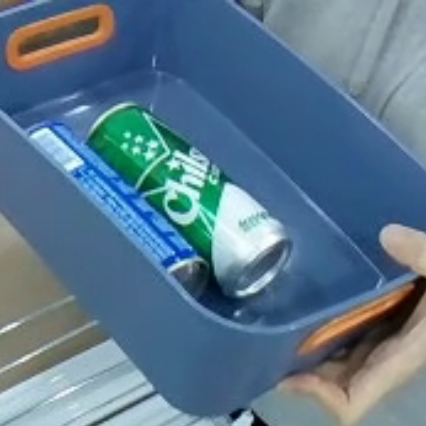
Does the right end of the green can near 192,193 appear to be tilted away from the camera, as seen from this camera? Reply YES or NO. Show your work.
Ends: right 279,275; left 103,115
Axis, left to right (right, down, forward): [0.66, 0.64, -0.39]
Result: NO

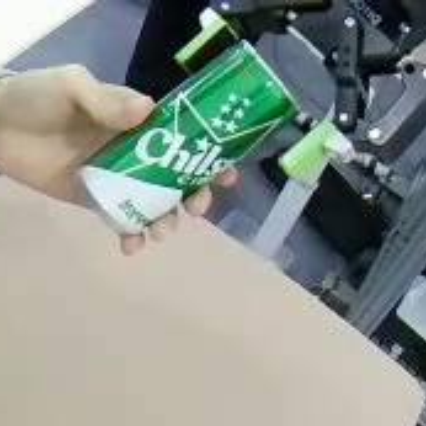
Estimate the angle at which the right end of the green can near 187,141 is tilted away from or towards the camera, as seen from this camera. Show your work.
Ends: right 275,74; left 99,210
Axis, left to right (right, down, forward): [0.79, -0.60, -0.11]
Result: towards the camera by 5°

